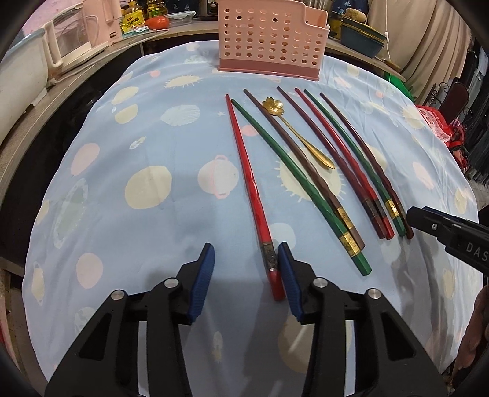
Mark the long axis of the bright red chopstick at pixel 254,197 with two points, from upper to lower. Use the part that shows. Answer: 227,94 and 279,300
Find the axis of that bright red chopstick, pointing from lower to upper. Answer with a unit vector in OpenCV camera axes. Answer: x=-0.19, y=-0.85, z=0.50
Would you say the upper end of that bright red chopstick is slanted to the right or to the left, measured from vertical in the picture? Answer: left
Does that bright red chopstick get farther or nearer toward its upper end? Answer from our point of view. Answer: farther
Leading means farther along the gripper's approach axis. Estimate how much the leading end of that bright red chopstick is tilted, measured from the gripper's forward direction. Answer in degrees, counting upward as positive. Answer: 44
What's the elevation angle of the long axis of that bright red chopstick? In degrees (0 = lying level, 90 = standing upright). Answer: 1°
